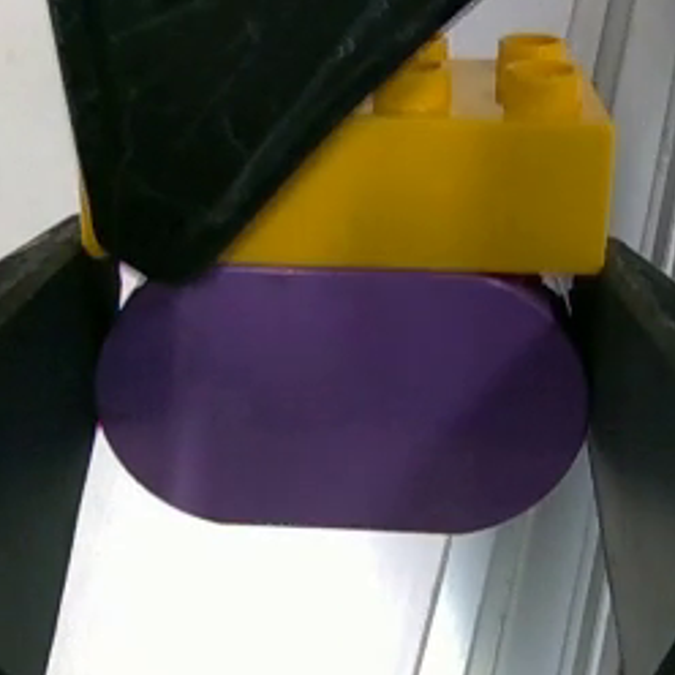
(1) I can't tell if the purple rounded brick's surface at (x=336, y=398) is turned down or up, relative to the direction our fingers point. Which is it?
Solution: up
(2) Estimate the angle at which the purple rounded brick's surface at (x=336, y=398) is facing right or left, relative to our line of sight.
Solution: left by 7 deg
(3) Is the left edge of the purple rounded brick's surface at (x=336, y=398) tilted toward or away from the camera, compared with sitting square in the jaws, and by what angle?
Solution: away by 3 deg
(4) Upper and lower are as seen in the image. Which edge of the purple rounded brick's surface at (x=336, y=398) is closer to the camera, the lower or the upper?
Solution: upper
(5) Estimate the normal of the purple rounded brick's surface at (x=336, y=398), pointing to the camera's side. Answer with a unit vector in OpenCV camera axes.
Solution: x=-0.11, y=0.43, z=-0.90
